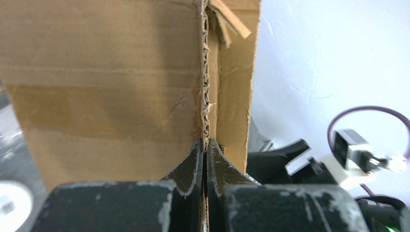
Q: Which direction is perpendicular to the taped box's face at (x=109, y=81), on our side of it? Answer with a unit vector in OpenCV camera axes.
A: (-0.14, 0.34, -0.93)
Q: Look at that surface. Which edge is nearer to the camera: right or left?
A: right
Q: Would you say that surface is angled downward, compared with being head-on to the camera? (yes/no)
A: yes
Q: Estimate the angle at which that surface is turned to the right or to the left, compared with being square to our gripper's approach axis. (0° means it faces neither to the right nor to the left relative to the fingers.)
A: left by 8 degrees
